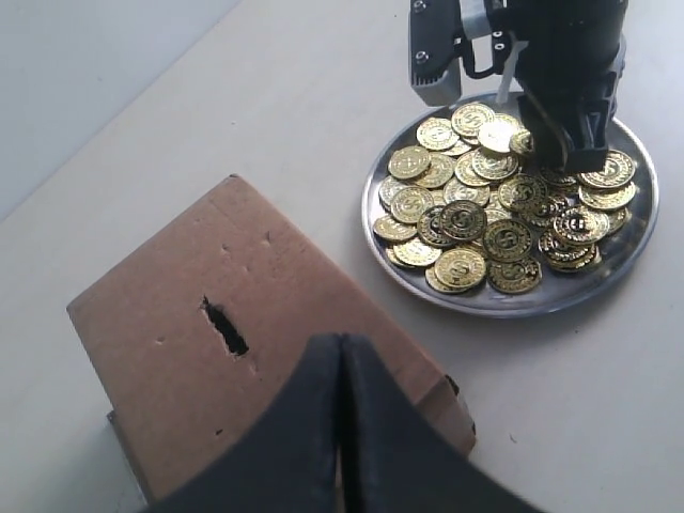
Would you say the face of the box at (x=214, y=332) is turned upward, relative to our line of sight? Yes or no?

yes

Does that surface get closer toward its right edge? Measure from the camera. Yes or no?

yes

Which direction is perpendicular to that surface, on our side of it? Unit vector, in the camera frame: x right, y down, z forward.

[-0.29, -0.49, -0.82]

